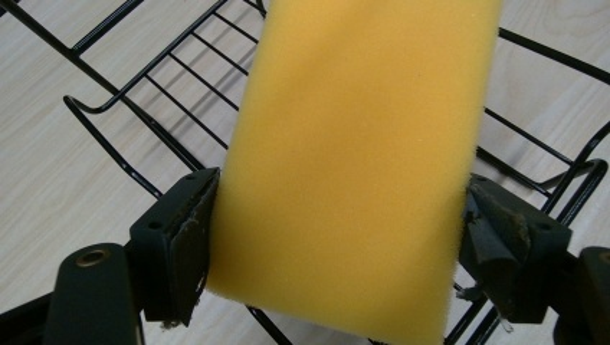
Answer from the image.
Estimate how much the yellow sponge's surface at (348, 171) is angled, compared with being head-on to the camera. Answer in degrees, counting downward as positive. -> -6
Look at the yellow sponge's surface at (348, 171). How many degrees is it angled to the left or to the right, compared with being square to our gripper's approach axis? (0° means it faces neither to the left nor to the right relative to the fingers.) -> 5° to the left
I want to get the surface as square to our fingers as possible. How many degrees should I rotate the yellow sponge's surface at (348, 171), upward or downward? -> Turn it 23° downward
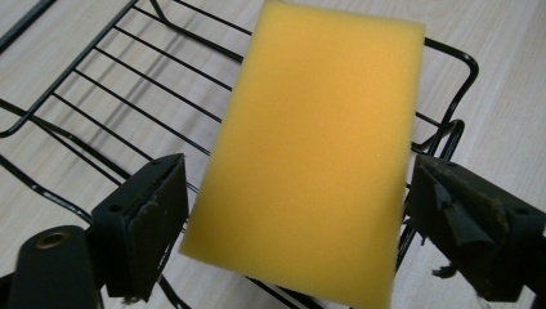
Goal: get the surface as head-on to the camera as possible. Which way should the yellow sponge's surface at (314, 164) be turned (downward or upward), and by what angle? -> Turn it 12° downward
